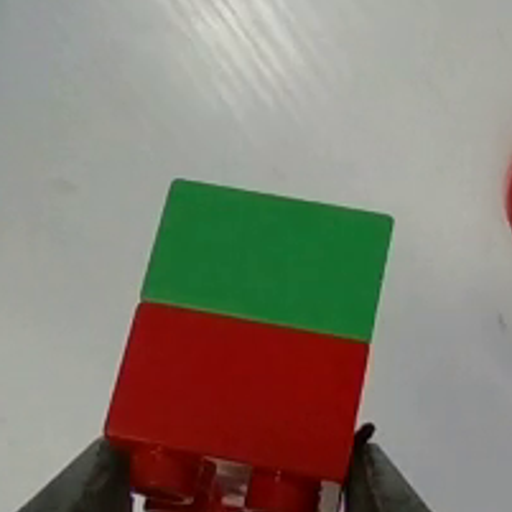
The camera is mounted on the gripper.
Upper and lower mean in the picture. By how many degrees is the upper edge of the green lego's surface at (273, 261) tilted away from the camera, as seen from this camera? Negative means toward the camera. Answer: 28
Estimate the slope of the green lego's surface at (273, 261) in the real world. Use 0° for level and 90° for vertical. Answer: 44 degrees
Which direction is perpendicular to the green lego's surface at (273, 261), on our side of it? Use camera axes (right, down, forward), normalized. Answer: [-0.03, -0.47, -0.88]
